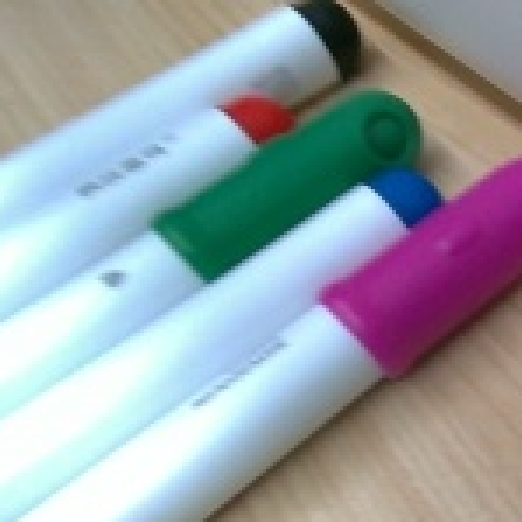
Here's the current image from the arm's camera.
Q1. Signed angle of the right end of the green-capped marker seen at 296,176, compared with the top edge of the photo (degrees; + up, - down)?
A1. 33

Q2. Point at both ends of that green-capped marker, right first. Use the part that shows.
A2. 408,105 and 178,253

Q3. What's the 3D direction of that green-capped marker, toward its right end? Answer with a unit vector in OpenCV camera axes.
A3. x=0.78, y=-0.62, z=0.07

